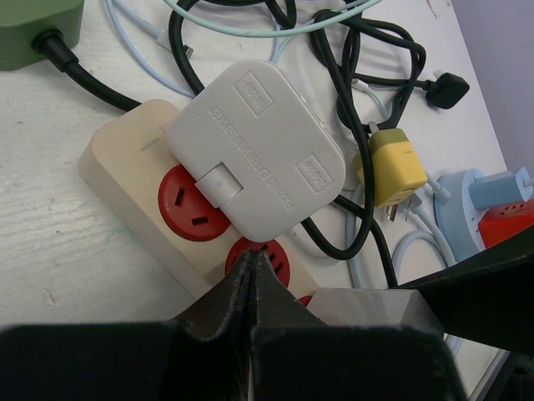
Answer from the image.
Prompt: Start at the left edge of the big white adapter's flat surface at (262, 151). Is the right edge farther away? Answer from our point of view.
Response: nope

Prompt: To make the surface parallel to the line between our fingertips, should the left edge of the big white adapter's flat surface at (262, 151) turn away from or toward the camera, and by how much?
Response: turn it toward the camera by 10°

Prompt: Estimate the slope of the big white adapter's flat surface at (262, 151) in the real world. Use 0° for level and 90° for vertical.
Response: 53°

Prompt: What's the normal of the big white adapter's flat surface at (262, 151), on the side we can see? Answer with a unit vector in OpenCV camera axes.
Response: [-0.17, 0.26, -0.95]

